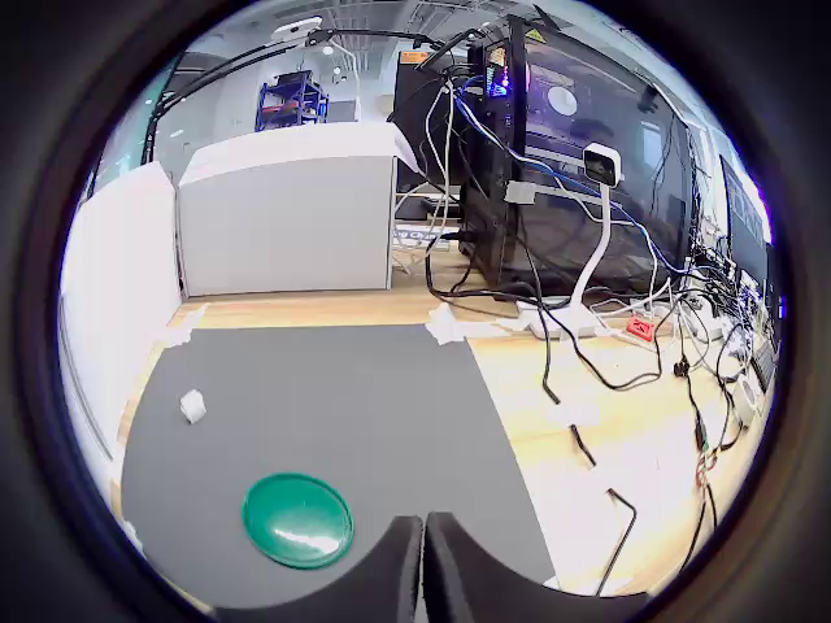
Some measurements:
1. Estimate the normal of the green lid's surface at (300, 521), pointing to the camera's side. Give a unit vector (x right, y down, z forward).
[0.05, -0.87, -0.50]
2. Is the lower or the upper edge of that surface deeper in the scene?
The upper edge.
